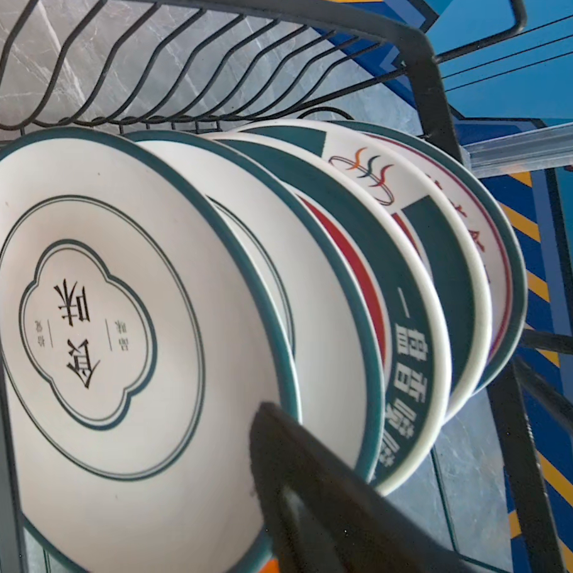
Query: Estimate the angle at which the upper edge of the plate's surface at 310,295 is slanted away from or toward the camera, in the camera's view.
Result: Away from the camera by 5°.
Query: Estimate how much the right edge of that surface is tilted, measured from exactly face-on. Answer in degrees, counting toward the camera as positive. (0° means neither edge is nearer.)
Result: -5
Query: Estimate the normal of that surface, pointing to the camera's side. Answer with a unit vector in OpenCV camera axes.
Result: (0.04, -0.09, -0.99)
